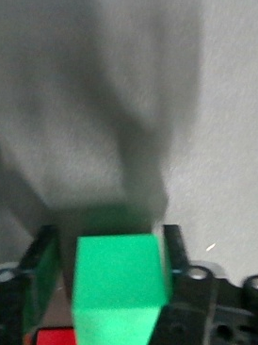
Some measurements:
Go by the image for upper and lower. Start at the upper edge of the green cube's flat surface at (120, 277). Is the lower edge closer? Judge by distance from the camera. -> Yes.
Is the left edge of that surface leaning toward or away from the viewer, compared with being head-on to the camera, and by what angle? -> 1° away.
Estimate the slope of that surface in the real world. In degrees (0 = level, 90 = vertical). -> 88°.
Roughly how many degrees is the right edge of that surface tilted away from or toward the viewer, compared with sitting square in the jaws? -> 1° away.
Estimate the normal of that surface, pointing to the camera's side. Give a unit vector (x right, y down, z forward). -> (0.00, -0.78, -0.63)
